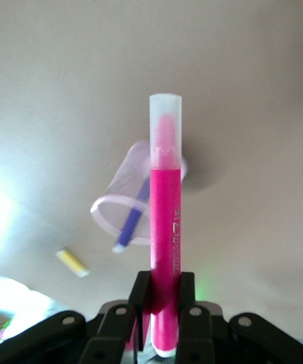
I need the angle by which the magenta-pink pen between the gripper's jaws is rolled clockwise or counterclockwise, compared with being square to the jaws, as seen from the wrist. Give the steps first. Ends: upper (165, 94); lower (165, 356)
Axis, lower to upper (right, down, forward): [-0.01, -1.00, -0.06]
Fingers: [0.11, -0.11, 0.99]
Result: 1° CW
